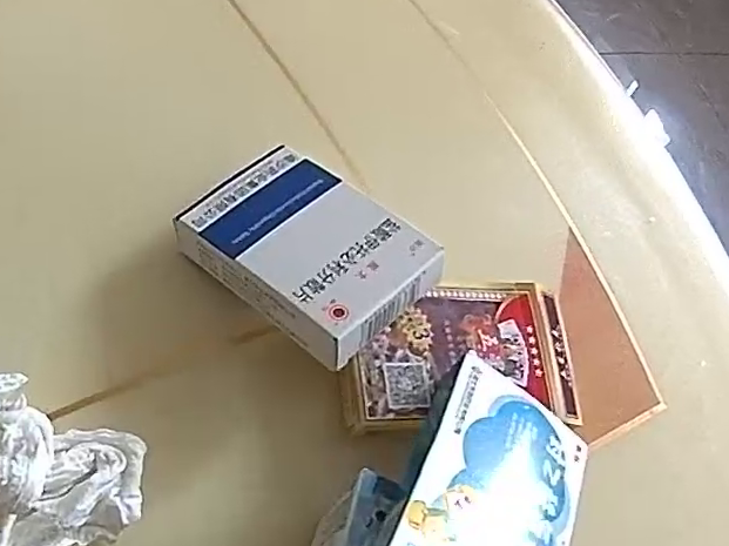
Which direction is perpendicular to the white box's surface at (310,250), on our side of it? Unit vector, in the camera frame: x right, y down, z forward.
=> x=0.05, y=-0.64, z=-0.77
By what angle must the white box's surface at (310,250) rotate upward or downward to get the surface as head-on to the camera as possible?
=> Turn it 41 degrees downward
